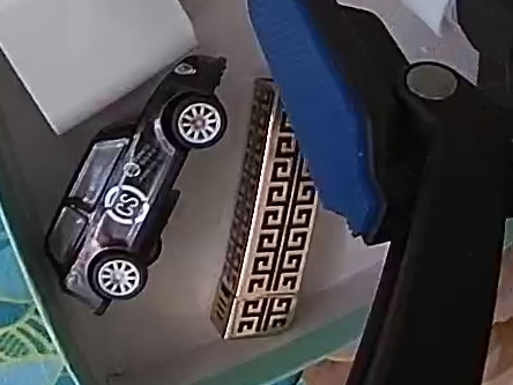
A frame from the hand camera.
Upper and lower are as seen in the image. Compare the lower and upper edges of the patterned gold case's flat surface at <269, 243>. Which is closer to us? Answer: Upper
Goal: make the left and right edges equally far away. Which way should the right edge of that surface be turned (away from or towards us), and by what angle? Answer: Turn it towards us by 24°
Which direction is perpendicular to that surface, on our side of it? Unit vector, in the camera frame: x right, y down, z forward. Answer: x=0.35, y=0.31, z=-0.88
